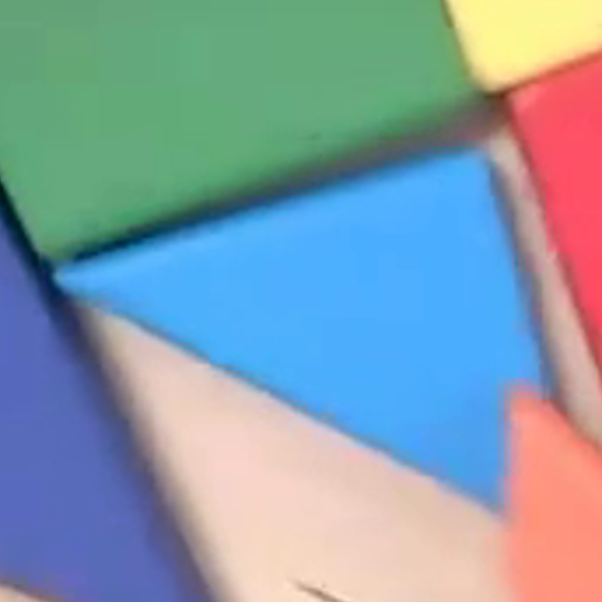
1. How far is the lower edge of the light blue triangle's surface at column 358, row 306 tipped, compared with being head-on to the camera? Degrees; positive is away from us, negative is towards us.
12
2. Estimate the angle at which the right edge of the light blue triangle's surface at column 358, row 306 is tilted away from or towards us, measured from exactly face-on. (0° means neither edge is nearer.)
0°.
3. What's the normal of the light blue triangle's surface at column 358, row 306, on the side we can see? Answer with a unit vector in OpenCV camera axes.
[-0.03, 0.21, -0.98]
